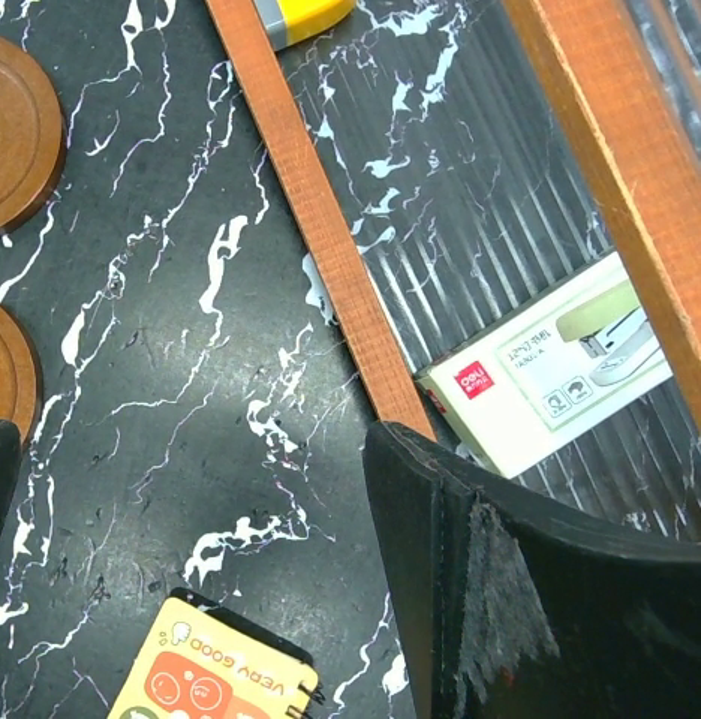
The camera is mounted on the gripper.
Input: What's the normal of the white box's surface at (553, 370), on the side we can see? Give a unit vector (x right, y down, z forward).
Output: [0.05, -0.09, -0.99]
